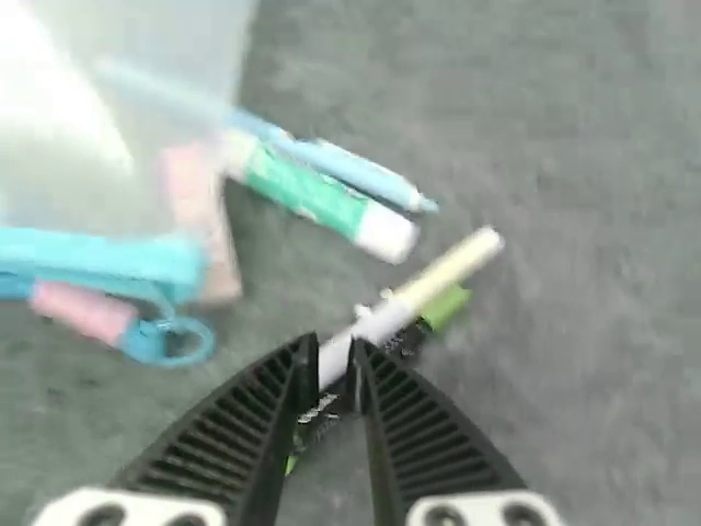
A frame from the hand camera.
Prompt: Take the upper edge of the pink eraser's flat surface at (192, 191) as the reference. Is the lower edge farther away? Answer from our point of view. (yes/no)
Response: No.

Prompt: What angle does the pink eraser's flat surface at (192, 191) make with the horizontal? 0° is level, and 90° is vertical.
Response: 1 deg.

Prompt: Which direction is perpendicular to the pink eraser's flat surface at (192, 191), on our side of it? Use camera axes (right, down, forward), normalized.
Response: x=0.30, y=-0.28, z=-0.91

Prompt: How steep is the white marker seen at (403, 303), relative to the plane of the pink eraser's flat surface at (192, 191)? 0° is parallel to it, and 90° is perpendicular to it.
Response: 0 deg.

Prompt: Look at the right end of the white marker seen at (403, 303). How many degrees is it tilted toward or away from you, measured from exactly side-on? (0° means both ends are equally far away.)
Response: Away from me by 28 deg.

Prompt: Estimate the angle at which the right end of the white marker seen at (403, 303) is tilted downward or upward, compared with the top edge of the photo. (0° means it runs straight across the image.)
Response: Upward by 36 deg.

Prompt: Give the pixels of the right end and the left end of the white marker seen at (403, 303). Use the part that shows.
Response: (499, 234) and (308, 372)

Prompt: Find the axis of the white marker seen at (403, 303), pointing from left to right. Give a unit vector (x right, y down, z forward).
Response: x=0.77, y=-0.49, z=0.41

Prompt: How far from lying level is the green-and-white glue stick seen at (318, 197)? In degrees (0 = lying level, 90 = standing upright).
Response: 1 deg.

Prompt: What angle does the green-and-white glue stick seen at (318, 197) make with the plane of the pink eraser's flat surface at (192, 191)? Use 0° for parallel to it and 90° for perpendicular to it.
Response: 0 deg.

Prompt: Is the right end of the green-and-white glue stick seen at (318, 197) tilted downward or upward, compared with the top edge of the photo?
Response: Downward.

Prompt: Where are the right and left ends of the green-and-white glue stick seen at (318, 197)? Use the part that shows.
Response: (411, 248) and (218, 142)

